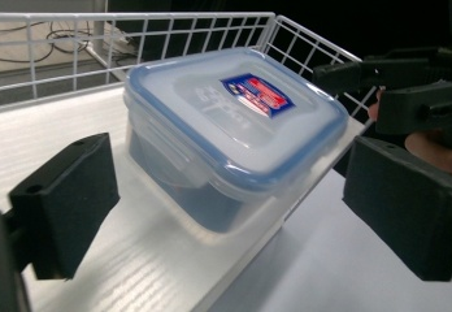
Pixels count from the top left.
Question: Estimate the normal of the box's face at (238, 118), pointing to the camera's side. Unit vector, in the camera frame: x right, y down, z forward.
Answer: [0.30, -0.68, -0.67]

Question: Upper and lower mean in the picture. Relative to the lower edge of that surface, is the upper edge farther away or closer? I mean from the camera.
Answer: farther away

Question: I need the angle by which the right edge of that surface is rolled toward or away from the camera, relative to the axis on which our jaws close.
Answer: away by 15 degrees

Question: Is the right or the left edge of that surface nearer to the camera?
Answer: left

